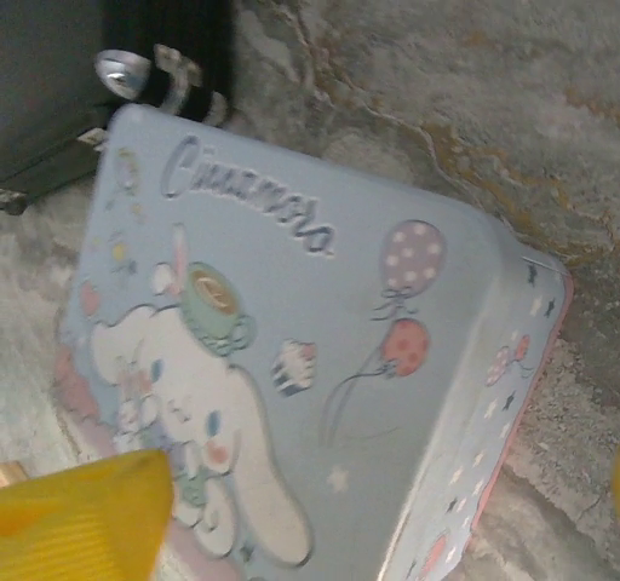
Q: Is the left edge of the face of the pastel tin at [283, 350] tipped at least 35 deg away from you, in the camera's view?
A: yes
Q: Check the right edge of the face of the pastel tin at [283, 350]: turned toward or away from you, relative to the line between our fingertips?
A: toward
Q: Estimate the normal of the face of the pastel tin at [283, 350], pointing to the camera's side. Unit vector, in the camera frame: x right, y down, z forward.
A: (-0.69, -0.05, -0.73)
